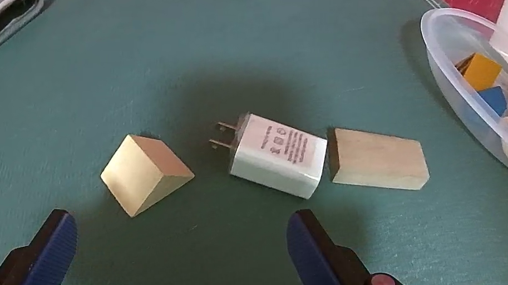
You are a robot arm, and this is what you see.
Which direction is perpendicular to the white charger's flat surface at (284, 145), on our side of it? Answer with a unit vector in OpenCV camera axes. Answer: x=0.18, y=-0.58, z=-0.79
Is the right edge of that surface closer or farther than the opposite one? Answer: Farther
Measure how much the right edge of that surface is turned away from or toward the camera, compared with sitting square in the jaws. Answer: 0°
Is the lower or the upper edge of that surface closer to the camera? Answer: Lower
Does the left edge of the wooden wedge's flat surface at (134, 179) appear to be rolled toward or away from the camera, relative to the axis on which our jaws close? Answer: Away
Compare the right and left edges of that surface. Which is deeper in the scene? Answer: Left
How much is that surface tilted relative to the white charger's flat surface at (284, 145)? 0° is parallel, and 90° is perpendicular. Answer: 42°
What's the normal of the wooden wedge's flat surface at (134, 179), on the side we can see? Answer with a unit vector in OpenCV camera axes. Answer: x=-0.34, y=-0.12, z=-0.93
